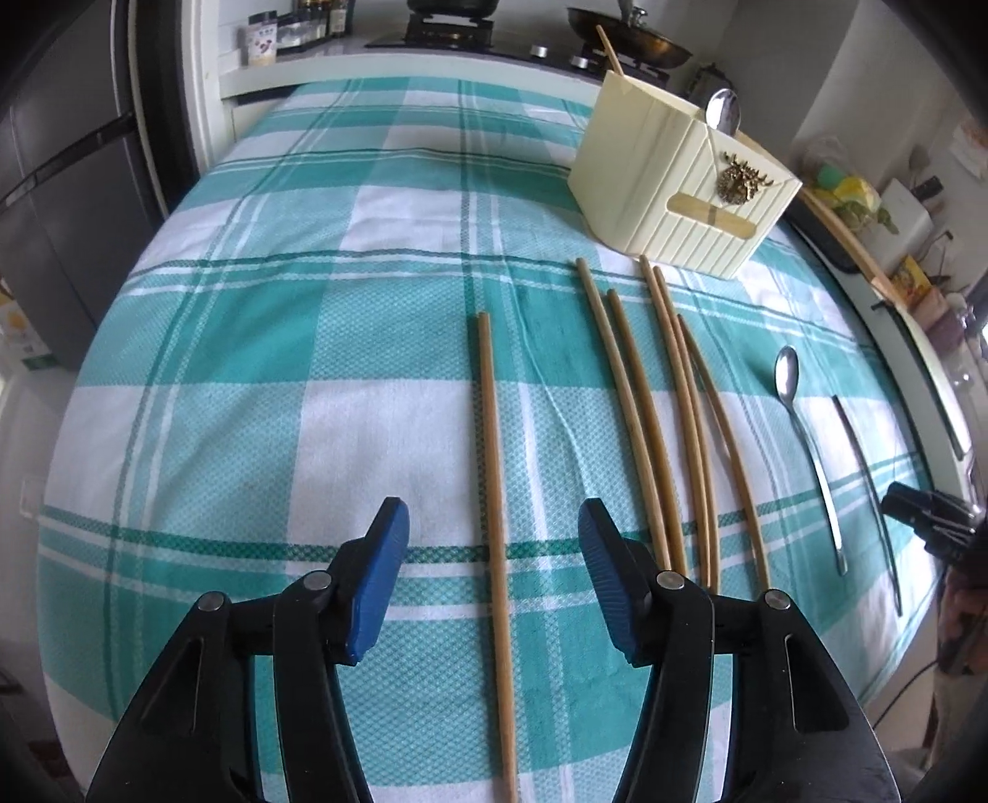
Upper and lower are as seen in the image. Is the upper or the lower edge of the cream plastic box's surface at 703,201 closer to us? The upper edge
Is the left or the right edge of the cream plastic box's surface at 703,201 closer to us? The left edge
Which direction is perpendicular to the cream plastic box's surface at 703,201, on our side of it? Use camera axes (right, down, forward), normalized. (0.09, 0.87, -0.49)
